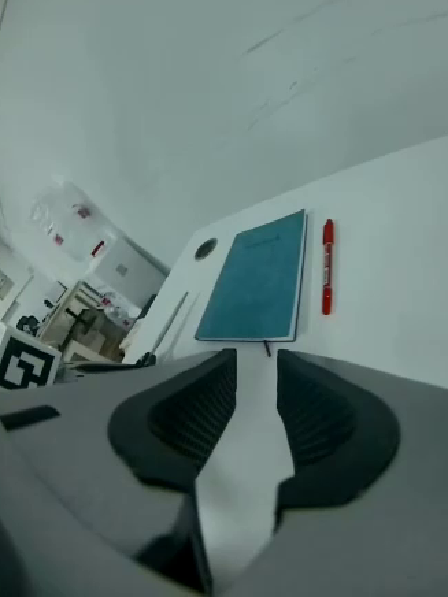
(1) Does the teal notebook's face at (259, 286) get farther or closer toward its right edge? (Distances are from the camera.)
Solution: Closer
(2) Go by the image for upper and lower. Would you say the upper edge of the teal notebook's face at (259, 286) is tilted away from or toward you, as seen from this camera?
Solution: Away
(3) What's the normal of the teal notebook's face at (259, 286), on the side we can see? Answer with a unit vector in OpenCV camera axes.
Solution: [-0.64, -0.52, -0.57]
